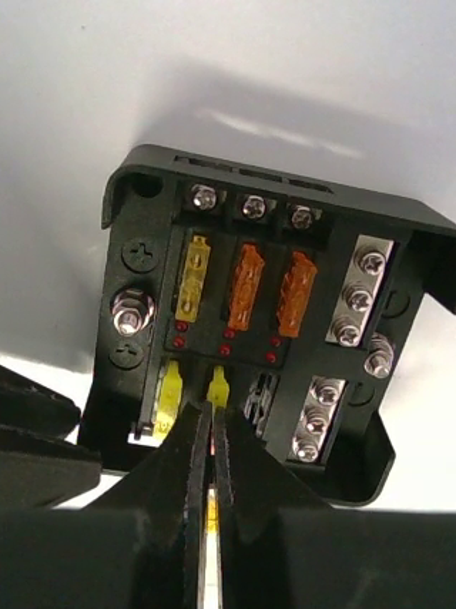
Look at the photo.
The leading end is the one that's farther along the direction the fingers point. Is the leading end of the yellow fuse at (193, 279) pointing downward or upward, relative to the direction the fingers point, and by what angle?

65 degrees up

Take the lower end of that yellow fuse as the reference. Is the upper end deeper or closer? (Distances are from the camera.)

Closer

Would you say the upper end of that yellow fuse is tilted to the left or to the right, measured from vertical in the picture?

Right

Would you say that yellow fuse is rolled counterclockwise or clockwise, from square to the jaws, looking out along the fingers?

CW

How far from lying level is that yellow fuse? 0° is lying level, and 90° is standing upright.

4 degrees

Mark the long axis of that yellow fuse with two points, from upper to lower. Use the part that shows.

(202, 236) and (183, 321)

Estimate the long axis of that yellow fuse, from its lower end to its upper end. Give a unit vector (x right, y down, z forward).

(0.23, -0.91, -0.34)

